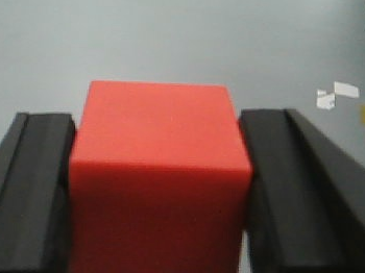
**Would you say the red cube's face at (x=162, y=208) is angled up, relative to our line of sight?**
No.

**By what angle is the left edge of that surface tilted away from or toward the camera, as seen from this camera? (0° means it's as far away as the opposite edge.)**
0°.

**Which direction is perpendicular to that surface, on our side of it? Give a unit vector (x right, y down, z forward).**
(0.03, 0.57, -0.82)

